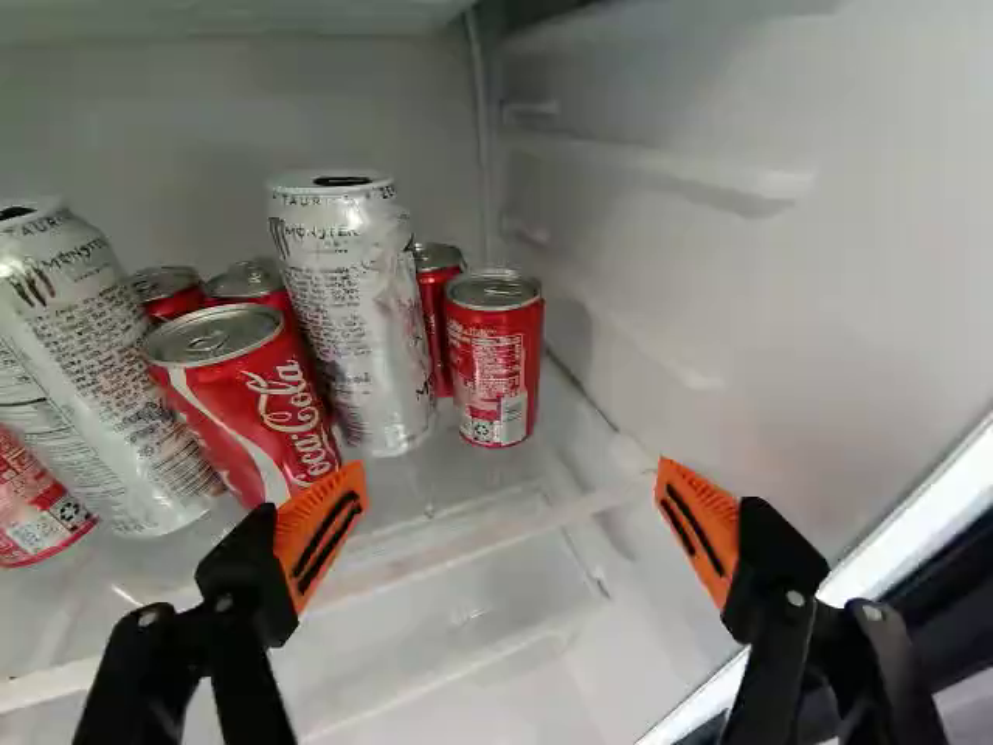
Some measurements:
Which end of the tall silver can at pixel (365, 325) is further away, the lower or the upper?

lower

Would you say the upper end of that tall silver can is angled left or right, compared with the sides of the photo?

left

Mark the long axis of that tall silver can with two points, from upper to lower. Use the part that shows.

(324, 171) and (401, 455)

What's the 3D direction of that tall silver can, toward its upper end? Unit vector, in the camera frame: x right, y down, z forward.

[-0.06, -0.86, -0.51]

